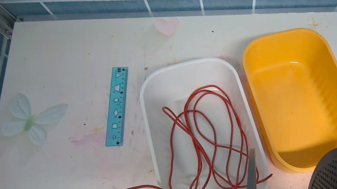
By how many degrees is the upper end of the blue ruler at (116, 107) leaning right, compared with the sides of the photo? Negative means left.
3
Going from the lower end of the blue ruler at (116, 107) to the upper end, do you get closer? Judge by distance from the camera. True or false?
false
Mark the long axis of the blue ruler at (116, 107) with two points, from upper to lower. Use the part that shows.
(119, 64) and (114, 147)
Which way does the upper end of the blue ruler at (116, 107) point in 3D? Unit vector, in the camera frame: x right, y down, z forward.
[0.07, -0.83, 0.56]
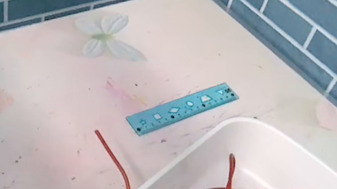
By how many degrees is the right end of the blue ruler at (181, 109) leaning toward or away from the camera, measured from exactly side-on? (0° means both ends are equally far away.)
away by 37 degrees
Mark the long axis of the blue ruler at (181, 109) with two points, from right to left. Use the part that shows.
(235, 89) and (129, 128)
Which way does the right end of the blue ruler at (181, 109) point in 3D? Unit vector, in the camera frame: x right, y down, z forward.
[0.78, -0.25, 0.58]
